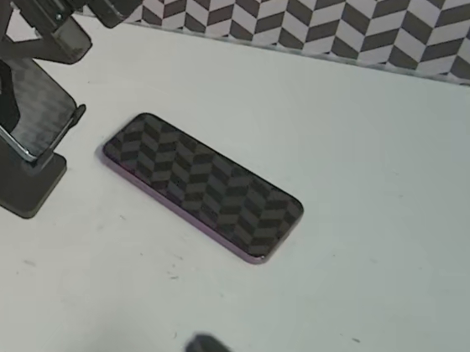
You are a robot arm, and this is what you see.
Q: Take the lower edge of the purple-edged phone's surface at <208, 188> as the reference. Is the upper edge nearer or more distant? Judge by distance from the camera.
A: More distant
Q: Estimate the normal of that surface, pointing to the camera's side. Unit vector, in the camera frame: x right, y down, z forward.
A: [0.16, -0.64, -0.75]
